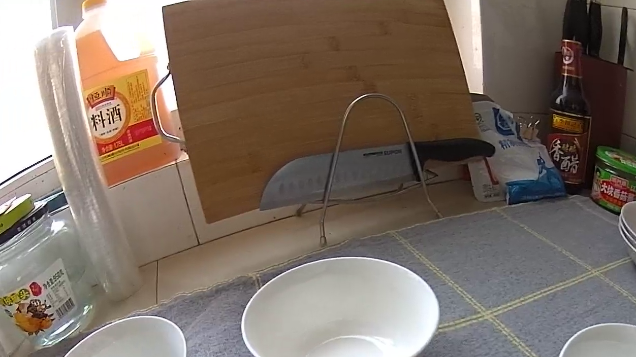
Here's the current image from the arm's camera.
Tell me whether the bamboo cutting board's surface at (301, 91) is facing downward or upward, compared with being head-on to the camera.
Upward.
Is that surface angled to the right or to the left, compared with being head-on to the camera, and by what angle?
18 degrees to the right.
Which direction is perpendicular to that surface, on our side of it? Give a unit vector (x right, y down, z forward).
[0.34, -0.10, -0.94]
